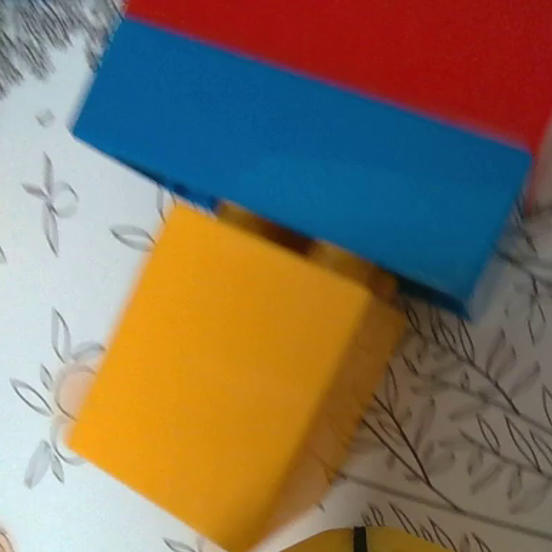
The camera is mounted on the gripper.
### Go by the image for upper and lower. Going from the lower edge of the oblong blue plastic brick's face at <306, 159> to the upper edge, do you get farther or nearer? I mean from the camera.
farther

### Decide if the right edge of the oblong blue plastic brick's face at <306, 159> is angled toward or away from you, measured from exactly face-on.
toward

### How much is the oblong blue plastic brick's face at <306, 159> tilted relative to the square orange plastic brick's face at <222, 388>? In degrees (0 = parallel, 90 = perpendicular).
2 degrees

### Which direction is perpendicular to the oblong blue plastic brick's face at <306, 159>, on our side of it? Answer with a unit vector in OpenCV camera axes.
(-0.37, -0.15, -0.92)

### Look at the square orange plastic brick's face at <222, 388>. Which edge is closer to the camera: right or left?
right

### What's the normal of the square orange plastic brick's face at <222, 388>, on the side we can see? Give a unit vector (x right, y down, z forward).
(-0.35, -0.18, -0.92)

